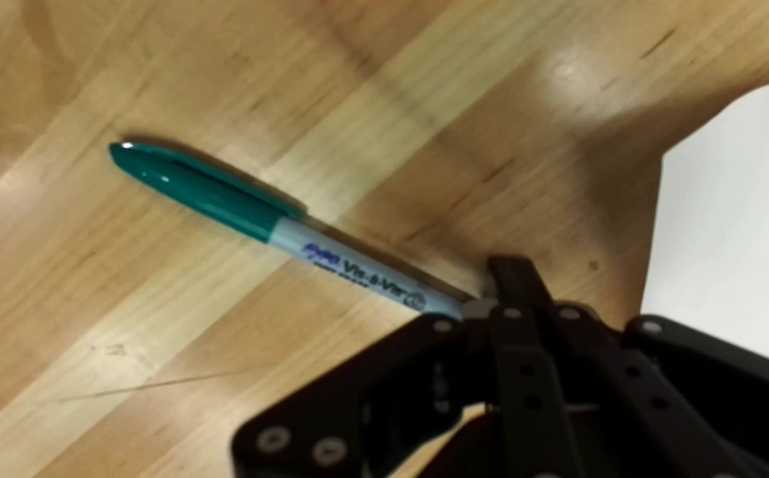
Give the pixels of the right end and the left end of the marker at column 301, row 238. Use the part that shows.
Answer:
column 460, row 320 and column 112, row 140
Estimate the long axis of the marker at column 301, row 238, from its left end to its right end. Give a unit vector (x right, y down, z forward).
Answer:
(0.87, 0.47, 0.13)
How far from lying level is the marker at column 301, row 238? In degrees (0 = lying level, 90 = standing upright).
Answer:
1 degree
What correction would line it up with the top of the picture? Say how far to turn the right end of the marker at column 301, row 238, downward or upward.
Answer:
Turn it 27 degrees up
